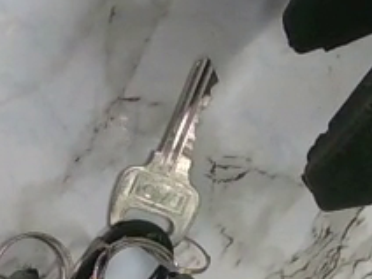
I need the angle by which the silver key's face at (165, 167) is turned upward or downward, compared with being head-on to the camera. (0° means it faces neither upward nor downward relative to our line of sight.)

Down by 10°

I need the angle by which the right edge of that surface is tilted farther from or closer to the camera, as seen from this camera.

Farther by 20°

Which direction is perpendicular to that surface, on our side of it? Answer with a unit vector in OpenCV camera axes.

(0.36, 0.12, -0.93)

